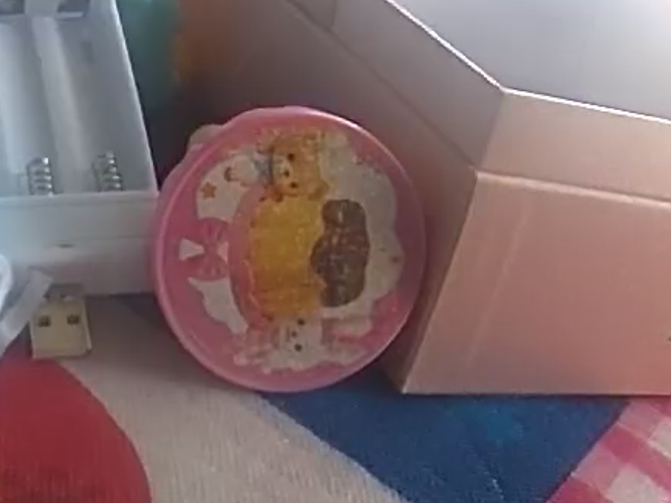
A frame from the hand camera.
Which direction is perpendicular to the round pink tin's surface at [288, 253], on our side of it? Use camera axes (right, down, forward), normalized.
(0.32, 0.28, -0.91)
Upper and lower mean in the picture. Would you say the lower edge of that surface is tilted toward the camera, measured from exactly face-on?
no
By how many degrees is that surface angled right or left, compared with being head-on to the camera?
right by 17 deg
